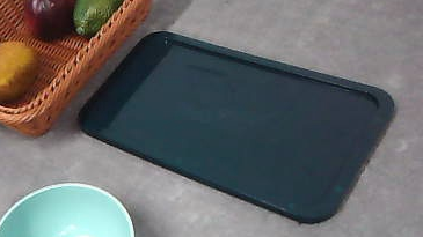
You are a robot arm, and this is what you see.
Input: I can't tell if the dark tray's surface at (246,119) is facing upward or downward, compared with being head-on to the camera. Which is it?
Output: Up.
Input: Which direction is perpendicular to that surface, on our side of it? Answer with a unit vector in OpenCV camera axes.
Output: x=-0.01, y=-0.68, z=-0.73
